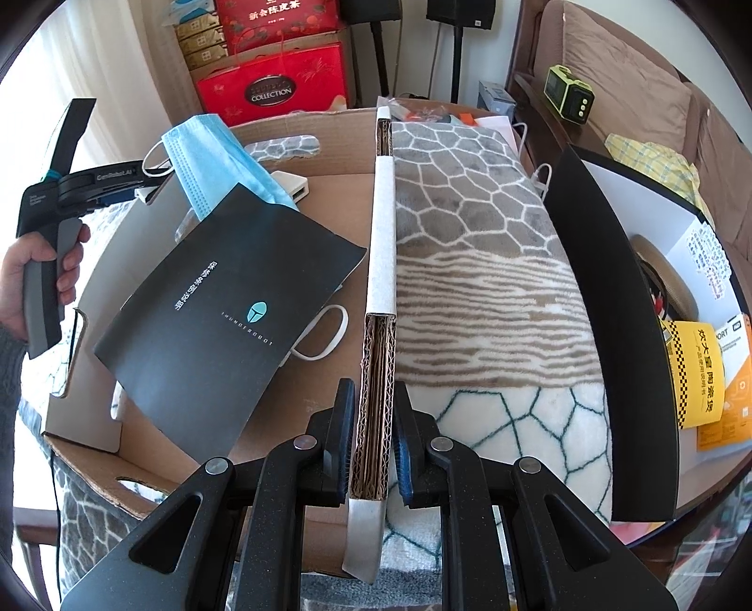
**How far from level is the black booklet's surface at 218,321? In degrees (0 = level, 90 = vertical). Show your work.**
Normal (right, down, forward): (0.11, -0.50, -0.86)
Up: (-0.02, -0.50, -0.86)
Result: 7°

